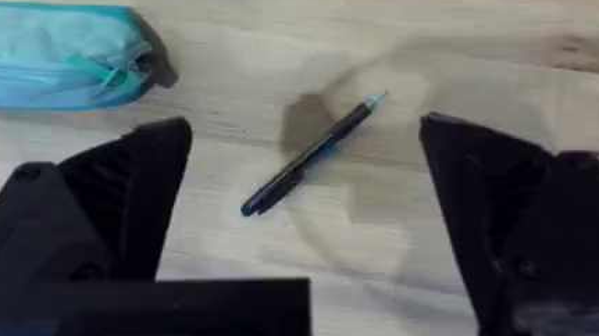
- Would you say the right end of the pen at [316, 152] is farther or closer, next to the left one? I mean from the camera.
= Closer.
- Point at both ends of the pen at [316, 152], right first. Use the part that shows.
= [386, 89] and [244, 216]
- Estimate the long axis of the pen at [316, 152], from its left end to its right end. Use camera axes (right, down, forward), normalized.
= (0.73, -0.65, -0.20)
